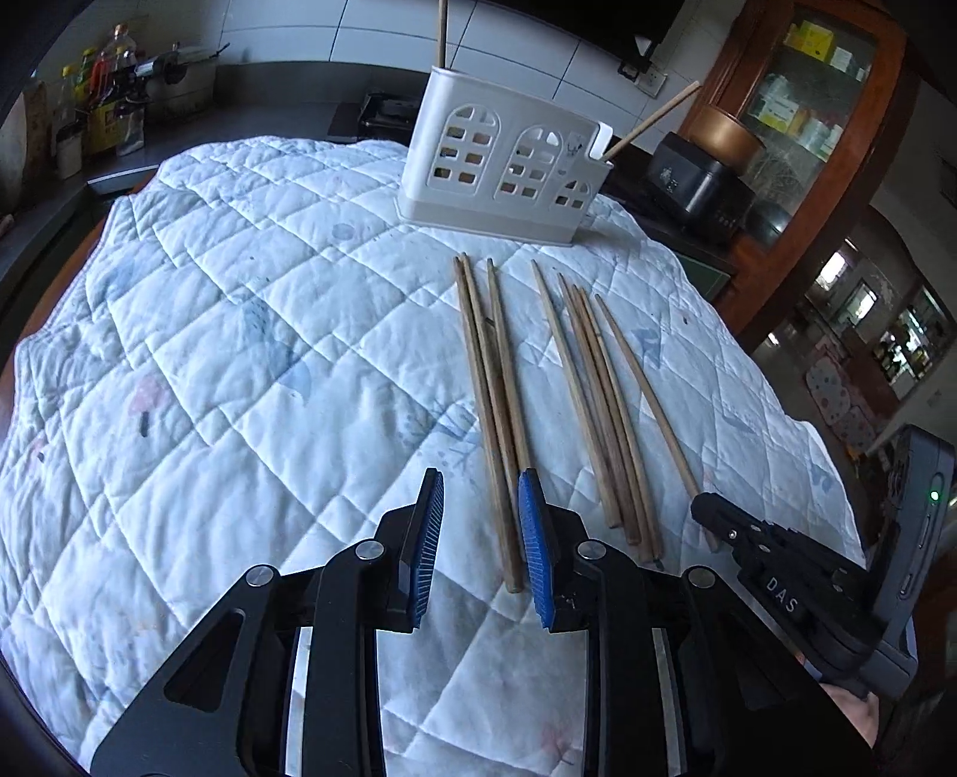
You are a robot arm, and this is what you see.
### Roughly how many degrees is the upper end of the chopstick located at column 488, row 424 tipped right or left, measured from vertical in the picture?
10 deg left

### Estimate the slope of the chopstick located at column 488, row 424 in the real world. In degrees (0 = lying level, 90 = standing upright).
0 deg

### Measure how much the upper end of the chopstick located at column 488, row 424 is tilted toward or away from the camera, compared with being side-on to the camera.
40 deg away

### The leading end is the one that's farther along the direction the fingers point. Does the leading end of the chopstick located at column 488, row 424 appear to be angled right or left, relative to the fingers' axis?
Left

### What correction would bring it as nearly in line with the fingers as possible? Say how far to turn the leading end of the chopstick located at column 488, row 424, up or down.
Turn it 37 deg down

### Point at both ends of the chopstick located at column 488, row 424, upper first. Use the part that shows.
column 458, row 255 and column 517, row 592

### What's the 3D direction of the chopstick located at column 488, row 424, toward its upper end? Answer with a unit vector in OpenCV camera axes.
[-0.13, -0.79, 0.60]

